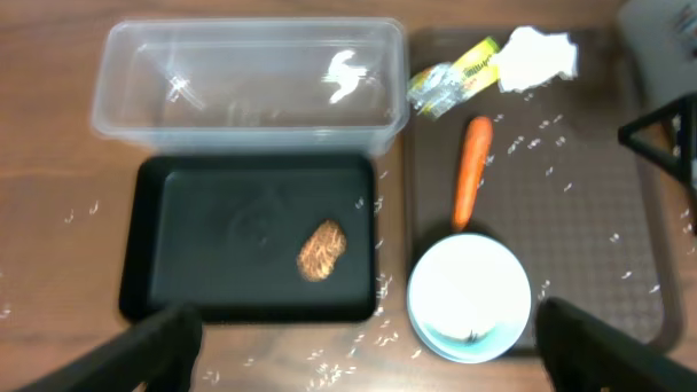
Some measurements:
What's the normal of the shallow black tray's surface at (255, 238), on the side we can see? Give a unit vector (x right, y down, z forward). [-0.06, -0.23, -0.97]
